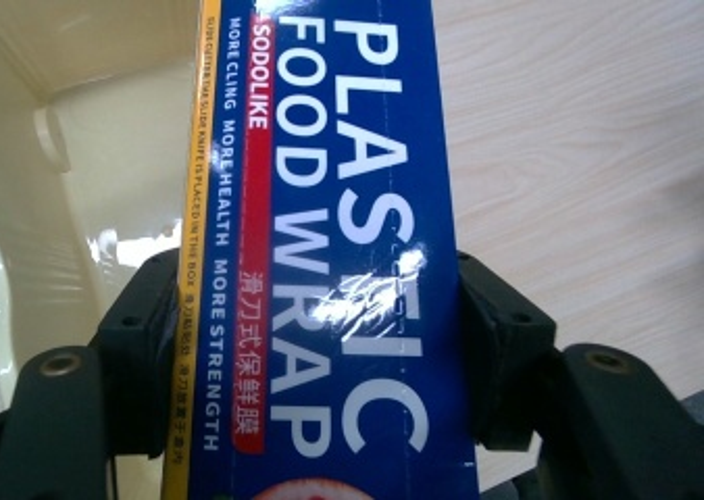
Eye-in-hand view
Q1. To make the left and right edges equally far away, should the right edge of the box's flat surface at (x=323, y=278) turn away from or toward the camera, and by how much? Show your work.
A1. Normal (right, down, forward): [0.23, -0.30, -0.93]
Result: Turn it toward the camera by 10 degrees

